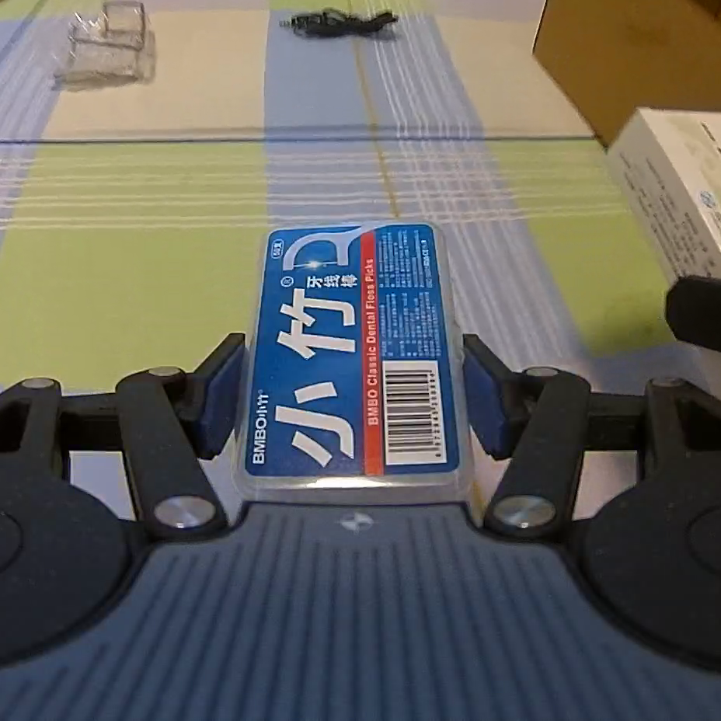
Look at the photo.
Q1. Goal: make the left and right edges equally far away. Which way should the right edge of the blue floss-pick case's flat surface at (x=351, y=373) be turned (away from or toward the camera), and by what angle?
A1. Turn it away from the camera by 3°

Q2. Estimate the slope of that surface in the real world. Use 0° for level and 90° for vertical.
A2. 9°

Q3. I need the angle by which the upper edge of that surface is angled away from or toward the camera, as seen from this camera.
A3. Away from the camera by 28°

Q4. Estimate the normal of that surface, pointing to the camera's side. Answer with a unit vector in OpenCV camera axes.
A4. (-0.04, -0.49, -0.87)

